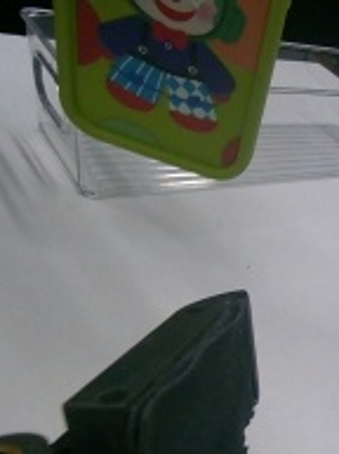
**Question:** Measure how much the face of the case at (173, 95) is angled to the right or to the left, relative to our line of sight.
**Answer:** 19° left.

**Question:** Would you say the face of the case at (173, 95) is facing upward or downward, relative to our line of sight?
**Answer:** Down.

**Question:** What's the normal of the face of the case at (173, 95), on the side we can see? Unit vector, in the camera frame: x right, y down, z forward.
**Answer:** x=-0.31, y=0.47, z=-0.83

